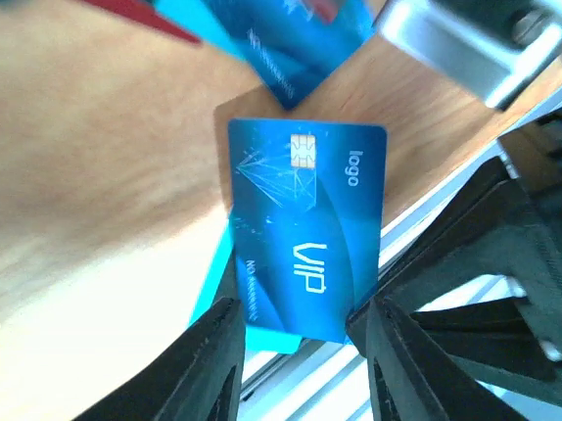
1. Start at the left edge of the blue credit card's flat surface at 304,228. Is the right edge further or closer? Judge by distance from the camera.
Closer.
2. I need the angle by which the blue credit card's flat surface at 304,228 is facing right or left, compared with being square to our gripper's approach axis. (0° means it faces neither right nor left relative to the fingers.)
17° left.
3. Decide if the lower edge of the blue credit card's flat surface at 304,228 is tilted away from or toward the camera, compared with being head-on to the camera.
Away.
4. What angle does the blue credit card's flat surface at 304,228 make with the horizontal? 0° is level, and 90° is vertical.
45°.
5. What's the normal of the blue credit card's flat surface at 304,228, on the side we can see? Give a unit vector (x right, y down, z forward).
[-0.36, 0.37, -0.86]
